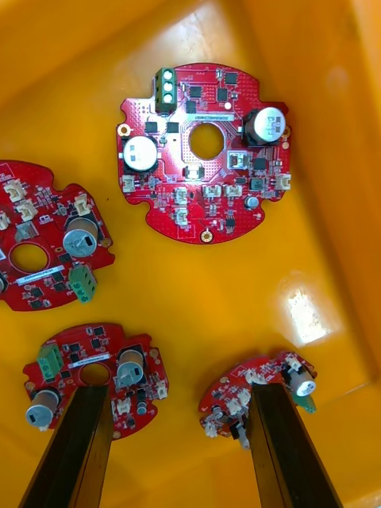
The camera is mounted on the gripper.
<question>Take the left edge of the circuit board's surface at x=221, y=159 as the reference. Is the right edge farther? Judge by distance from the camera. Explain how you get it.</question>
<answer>Normal (right, down, forward): (0.15, 0.22, -0.96)
Result: Yep</answer>
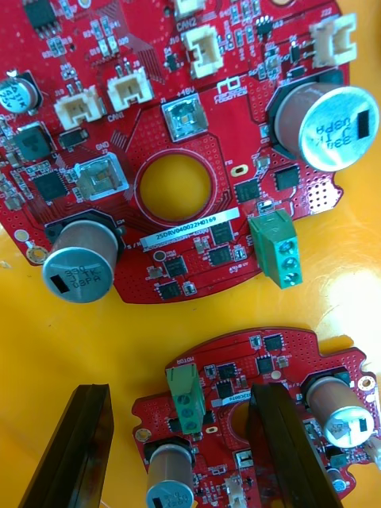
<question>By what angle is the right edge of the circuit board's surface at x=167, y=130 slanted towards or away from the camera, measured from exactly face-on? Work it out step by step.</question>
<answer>Normal (right, down, forward): (0.12, 0.54, -0.83)
Result: Away by 3°</answer>
